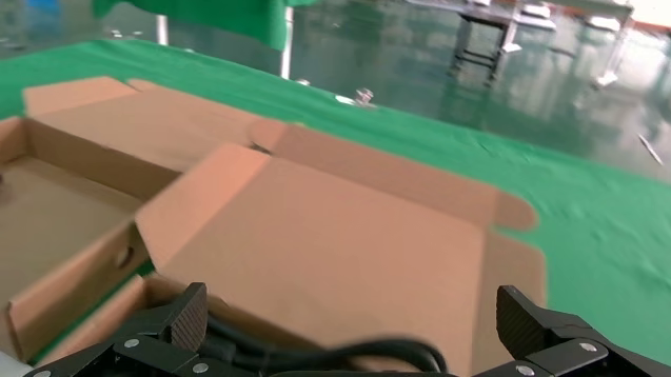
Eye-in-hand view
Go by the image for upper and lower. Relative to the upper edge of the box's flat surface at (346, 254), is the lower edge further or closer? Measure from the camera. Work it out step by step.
Normal (right, down, forward): (0.09, -0.76, -0.65)
Result: closer
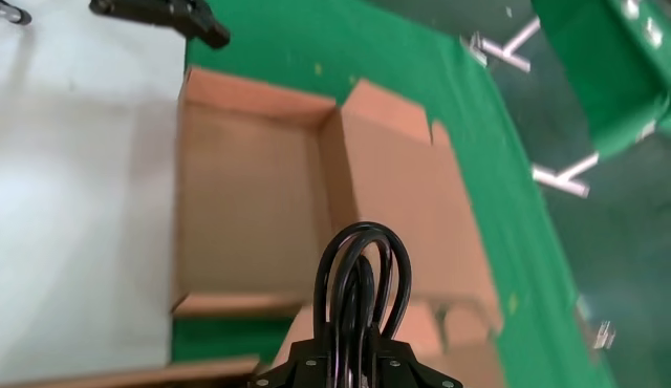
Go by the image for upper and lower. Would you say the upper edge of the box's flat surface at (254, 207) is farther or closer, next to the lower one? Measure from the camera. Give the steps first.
Normal (right, down, forward): (0.47, -0.45, -0.76)
Result: farther
